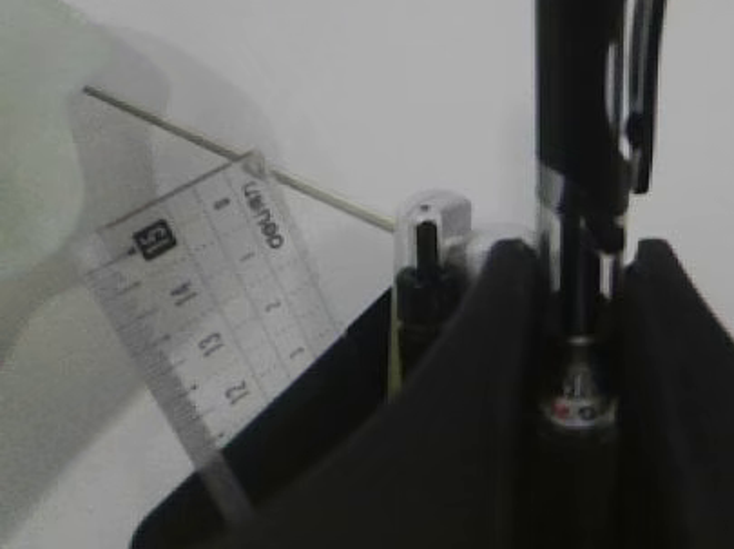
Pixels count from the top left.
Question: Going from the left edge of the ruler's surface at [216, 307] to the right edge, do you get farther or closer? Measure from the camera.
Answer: farther

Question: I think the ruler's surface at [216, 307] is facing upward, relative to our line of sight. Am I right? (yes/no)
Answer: no

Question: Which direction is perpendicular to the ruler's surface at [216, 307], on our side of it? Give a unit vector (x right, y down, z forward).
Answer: (0.44, 0.28, -0.85)

